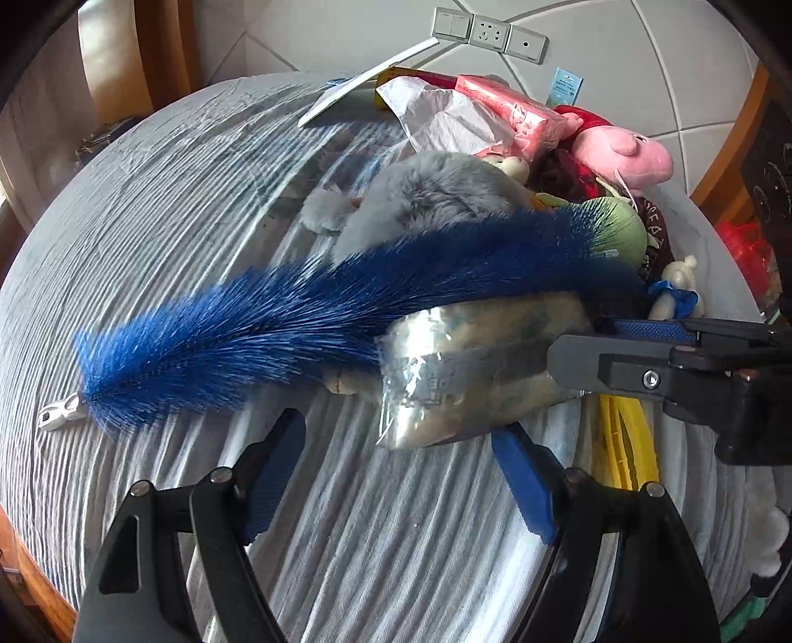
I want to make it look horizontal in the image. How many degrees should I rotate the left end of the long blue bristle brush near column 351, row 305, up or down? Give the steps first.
Ends: left column 79, row 393; right column 633, row 242
Result: turn it 15° up
